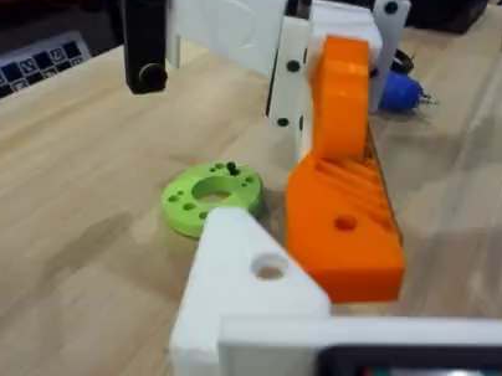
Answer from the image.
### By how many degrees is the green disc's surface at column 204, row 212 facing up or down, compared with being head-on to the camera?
48° up

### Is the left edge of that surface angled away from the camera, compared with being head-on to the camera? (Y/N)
Y

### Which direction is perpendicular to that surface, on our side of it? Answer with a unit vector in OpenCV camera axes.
[-0.11, -0.76, -0.64]

